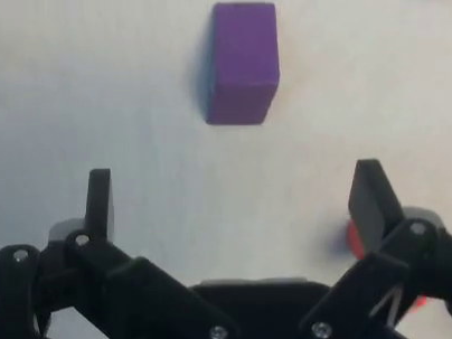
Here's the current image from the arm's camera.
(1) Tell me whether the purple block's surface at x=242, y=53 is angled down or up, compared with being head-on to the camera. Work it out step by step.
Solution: Normal (right, down, forward): x=0.01, y=-0.33, z=-0.95
Result: Up
